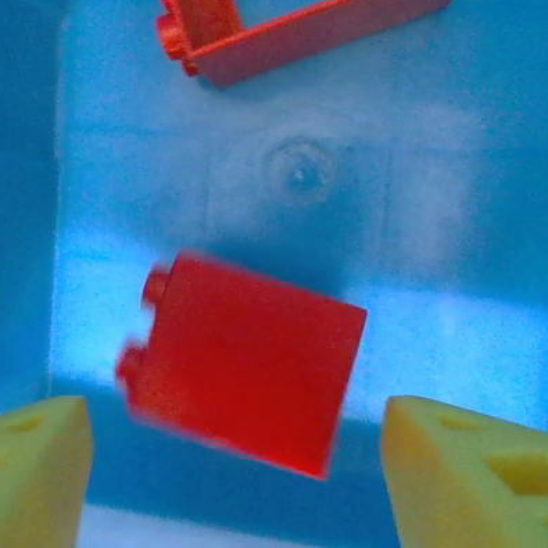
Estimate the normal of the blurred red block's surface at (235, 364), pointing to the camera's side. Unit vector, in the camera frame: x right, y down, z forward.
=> [-0.01, 0.11, -0.99]
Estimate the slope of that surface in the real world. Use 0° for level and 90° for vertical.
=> 5°
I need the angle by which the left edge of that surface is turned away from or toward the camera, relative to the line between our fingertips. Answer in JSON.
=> {"direction": "away", "degrees": 5}
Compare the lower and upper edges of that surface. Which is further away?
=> the lower edge
